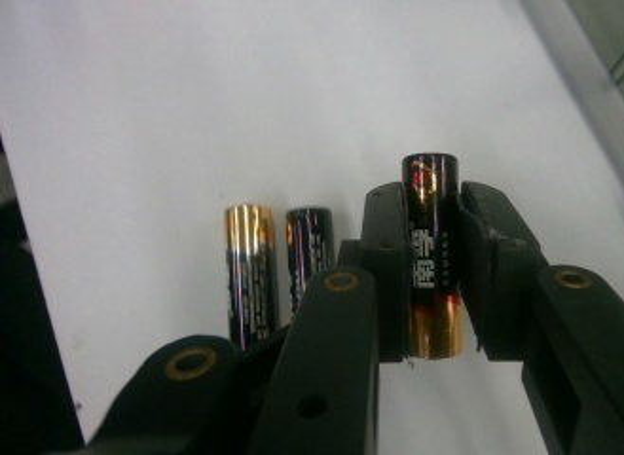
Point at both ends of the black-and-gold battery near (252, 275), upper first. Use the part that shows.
(249, 205) and (256, 346)
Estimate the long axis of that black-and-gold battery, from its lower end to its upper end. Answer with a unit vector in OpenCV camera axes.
[-0.06, -0.99, 0.12]
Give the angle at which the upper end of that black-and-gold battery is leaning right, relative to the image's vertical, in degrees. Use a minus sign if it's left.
-3
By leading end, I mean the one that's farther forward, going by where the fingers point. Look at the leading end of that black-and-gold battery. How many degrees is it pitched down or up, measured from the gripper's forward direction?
66 deg up
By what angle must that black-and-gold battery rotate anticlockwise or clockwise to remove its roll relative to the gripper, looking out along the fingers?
turn it 5 deg clockwise
